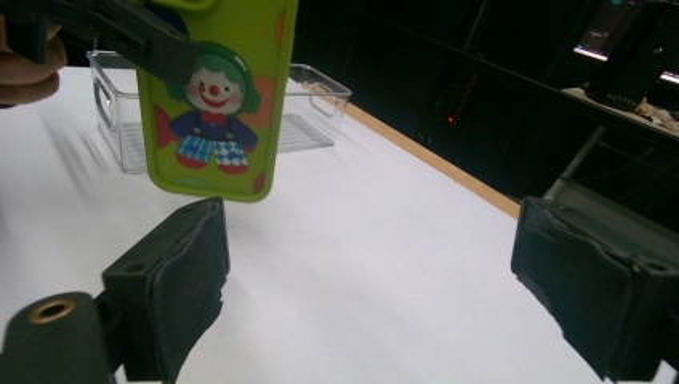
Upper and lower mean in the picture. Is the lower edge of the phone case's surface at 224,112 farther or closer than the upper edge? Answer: farther
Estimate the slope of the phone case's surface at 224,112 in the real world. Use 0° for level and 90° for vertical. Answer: 89°
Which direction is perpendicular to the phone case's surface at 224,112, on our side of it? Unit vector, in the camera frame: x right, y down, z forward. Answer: (0.08, 0.58, -0.81)
